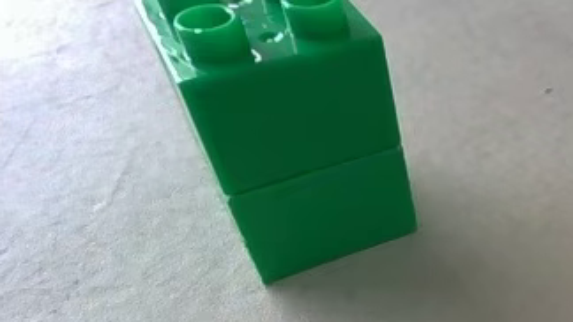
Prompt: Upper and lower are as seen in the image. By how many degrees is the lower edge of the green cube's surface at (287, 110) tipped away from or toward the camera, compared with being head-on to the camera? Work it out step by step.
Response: Normal (right, down, forward): (0.24, 0.48, -0.84)
Result: 26 degrees away

